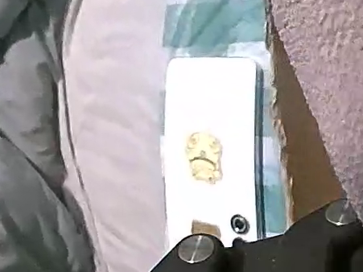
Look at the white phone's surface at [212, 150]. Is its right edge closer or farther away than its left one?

Closer

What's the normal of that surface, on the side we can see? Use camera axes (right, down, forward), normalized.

[-0.62, -0.01, -0.79]

